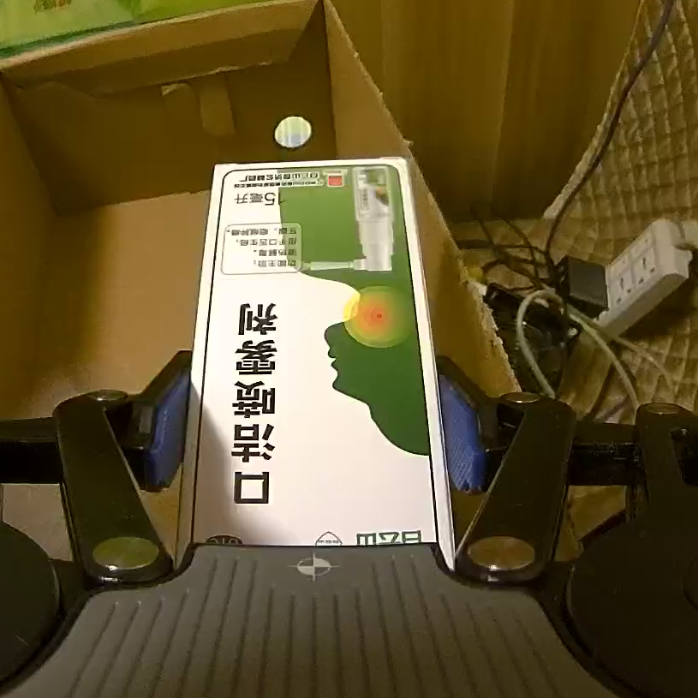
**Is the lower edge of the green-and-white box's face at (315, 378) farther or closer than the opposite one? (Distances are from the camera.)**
Closer.

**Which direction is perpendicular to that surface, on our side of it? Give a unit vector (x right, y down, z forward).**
(0.01, -0.48, -0.88)

